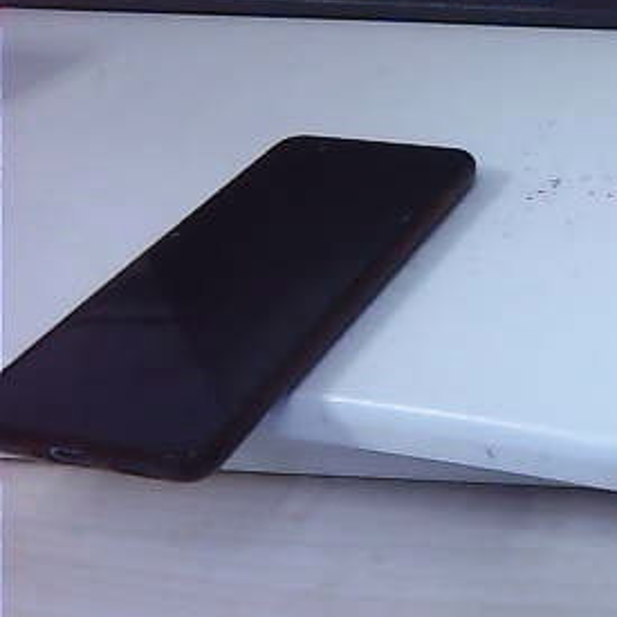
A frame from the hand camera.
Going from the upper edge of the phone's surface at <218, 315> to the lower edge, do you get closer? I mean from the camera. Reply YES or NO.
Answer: YES
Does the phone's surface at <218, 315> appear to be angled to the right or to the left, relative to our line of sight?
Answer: left
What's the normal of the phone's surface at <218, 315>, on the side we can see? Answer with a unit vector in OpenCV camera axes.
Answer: (-0.26, -0.81, -0.53)
